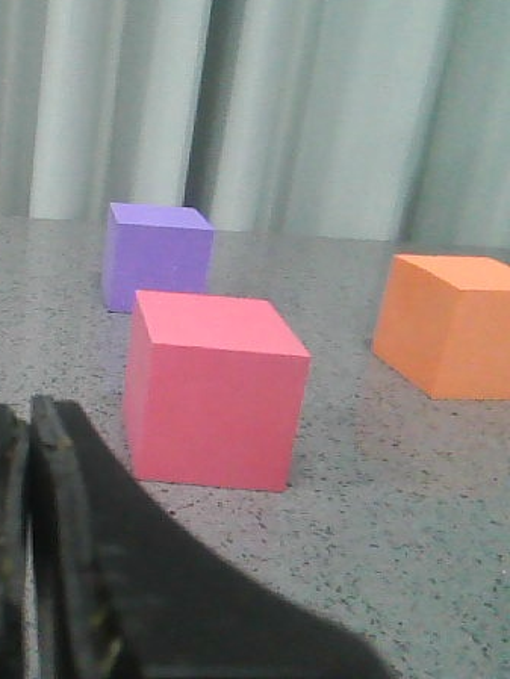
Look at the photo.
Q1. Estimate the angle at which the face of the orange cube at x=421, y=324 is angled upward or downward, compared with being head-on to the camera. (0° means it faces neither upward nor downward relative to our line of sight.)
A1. 0 degrees

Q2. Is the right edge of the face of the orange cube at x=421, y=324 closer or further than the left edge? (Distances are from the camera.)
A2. closer

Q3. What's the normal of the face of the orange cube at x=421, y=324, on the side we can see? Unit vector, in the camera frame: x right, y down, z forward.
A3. x=-0.90, y=0.00, z=-0.44

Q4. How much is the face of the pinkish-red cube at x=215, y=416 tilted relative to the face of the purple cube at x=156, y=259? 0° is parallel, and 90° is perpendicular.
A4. 4 degrees

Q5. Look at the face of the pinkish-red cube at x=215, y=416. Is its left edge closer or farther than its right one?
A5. closer

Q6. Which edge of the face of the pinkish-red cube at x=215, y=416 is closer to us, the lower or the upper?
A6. the upper edge

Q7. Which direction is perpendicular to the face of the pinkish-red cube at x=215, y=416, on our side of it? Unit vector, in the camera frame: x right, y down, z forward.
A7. x=0.20, y=0.40, z=-0.89

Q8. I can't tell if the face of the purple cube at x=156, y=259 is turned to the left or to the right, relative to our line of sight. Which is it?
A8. to the right

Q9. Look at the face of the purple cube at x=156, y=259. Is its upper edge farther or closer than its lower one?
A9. closer

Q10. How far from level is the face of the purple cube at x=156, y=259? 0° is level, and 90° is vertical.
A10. 88 degrees

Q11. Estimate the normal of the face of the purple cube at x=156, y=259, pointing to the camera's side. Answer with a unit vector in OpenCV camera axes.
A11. x=0.26, y=0.43, z=-0.87

